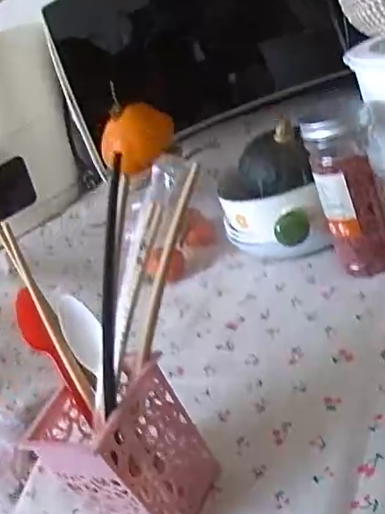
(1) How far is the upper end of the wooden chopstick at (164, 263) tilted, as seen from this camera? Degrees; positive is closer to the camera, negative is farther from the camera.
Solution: 17
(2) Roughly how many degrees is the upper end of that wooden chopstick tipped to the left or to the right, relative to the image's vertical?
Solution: To the right by 14°
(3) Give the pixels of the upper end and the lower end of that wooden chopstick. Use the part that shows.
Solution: (194, 161) and (141, 367)
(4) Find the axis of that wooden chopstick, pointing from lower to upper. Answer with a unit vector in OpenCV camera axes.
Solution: (0.24, -0.93, -0.27)
